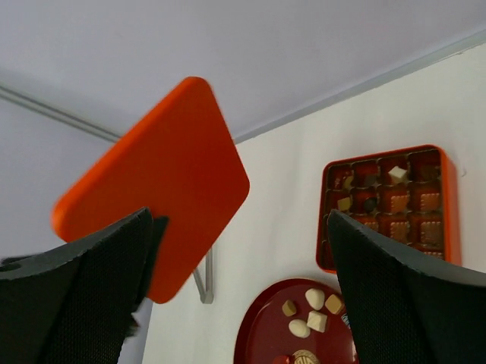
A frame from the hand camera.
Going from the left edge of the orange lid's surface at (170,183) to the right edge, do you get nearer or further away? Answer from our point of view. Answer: Further away
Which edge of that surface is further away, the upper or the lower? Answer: The lower edge
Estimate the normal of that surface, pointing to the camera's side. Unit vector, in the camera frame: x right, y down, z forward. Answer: x=0.80, y=0.27, z=-0.54
